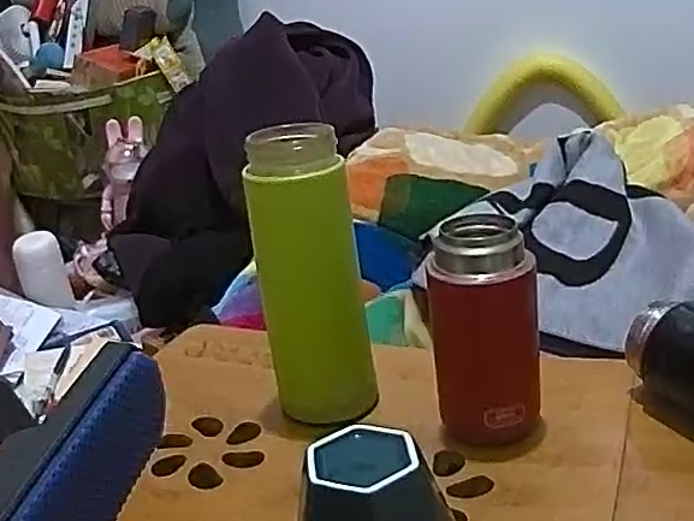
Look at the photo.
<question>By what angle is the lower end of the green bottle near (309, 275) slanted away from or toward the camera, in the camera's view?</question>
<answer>away from the camera by 22 deg</answer>
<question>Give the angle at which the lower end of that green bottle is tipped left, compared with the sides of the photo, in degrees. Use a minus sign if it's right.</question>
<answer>-7</answer>
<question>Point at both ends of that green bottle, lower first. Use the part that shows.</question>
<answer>(330, 424) and (293, 124)</answer>
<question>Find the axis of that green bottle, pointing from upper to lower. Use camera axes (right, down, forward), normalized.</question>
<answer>(0.09, 0.93, 0.35)</answer>
